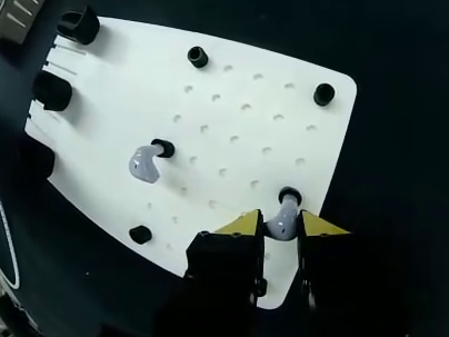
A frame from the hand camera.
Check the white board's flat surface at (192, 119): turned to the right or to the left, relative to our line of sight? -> Left
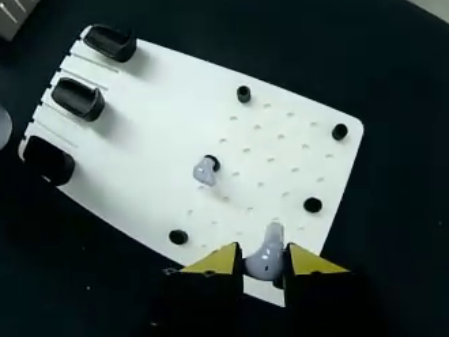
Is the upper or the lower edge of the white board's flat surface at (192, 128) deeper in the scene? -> Upper
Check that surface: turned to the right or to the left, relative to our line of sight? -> Left
